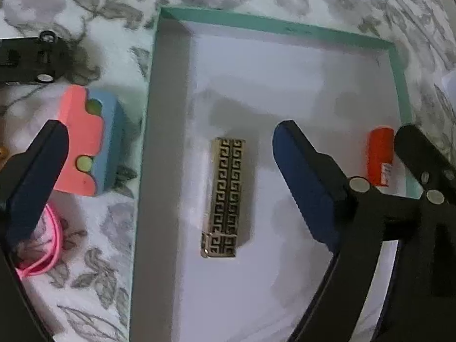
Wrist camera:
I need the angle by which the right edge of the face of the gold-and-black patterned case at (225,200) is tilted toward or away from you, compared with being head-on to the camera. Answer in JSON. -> {"direction": "away", "degrees": 18}
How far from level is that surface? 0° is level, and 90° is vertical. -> 1°
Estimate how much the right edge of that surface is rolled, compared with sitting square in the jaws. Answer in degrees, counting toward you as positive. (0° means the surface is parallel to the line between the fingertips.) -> -7
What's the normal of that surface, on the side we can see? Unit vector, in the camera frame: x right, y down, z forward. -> [0.32, -0.06, -0.95]
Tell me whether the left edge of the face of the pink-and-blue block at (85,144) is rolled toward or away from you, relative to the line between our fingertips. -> Toward
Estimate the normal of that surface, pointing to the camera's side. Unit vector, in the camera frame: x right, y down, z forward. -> [0.39, -0.05, -0.92]
